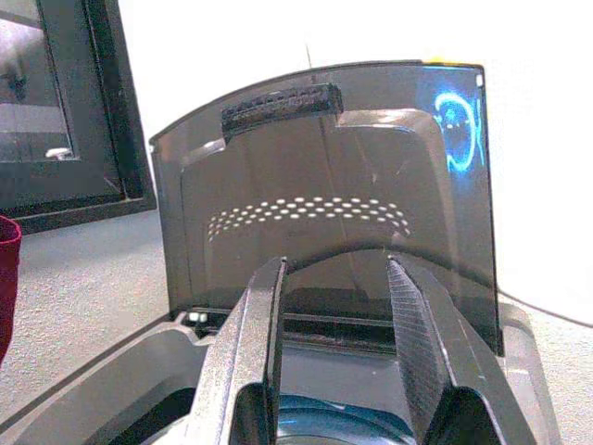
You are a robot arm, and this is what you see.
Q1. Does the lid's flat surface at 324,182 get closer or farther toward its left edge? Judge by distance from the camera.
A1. farther

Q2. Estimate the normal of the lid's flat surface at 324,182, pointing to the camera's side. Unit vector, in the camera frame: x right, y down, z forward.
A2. (-0.48, 0.15, -0.86)

